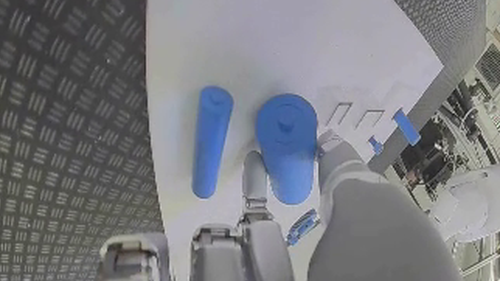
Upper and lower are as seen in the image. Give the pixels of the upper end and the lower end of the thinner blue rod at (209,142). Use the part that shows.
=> (218,87) and (204,198)
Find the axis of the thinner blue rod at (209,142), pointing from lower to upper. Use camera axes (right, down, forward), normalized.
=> x=0.25, y=-0.74, z=-0.62
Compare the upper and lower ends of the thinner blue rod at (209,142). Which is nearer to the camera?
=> upper
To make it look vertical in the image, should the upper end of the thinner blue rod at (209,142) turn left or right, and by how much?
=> turn it 7 degrees left
